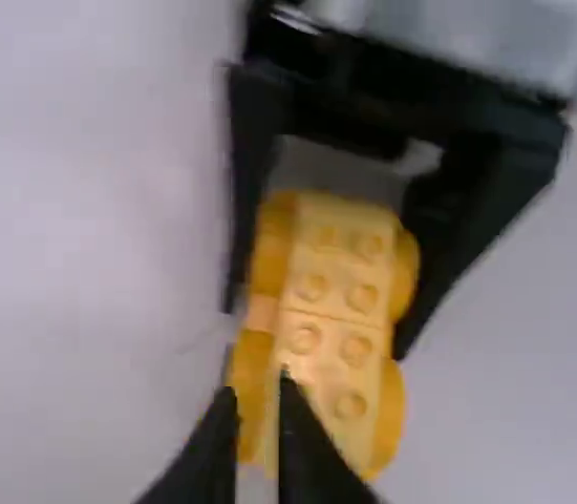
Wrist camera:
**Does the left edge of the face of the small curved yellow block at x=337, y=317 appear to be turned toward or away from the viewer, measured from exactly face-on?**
Toward

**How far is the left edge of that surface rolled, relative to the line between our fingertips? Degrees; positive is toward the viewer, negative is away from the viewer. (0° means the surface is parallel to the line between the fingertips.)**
3

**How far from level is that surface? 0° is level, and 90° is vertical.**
3 degrees

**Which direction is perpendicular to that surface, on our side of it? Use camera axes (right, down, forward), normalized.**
[0.13, -0.26, -0.96]

